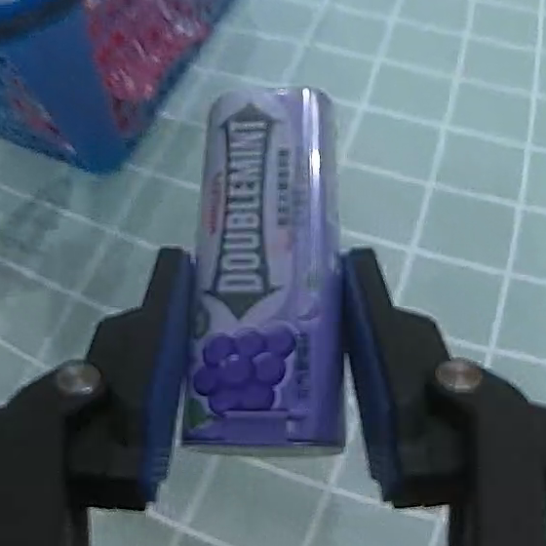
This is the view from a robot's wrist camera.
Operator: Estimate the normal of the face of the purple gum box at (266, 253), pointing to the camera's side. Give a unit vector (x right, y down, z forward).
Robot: [-0.07, -0.38, -0.92]
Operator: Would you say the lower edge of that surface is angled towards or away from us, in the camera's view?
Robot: Towards
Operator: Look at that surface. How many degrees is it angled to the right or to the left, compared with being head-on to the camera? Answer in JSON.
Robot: {"direction": "left", "degrees": 5}
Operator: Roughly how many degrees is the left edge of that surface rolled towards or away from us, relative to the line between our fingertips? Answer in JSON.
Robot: {"direction": "away", "degrees": 5}
